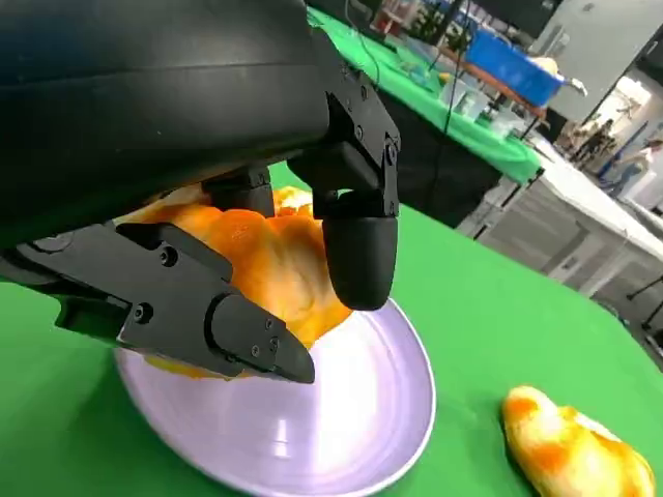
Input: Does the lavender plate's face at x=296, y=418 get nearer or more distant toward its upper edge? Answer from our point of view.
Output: more distant
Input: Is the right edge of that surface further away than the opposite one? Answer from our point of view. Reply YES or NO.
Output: YES
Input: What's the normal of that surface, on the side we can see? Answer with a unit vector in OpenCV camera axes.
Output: (0.44, -0.75, -0.49)
